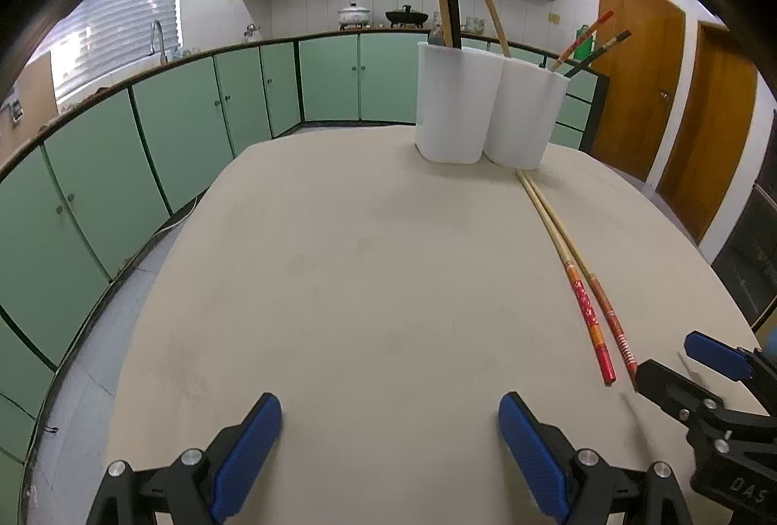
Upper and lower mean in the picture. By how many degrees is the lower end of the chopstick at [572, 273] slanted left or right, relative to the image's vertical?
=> 23° right
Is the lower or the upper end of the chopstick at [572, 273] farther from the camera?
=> Upper
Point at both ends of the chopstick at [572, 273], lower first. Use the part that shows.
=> [610, 384] and [517, 169]
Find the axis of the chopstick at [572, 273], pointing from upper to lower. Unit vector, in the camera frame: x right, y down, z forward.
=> (-0.09, 0.67, -0.74)
